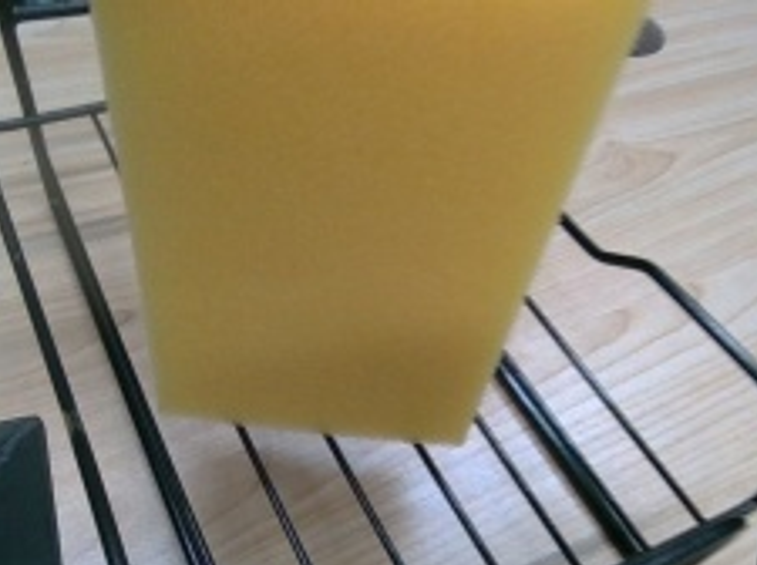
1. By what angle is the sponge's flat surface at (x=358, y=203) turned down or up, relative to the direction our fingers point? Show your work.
Normal (right, down, forward): (0.02, 0.68, -0.74)
Fingers: (-0.06, -0.16, 0.99)
Result: Down by 34°.
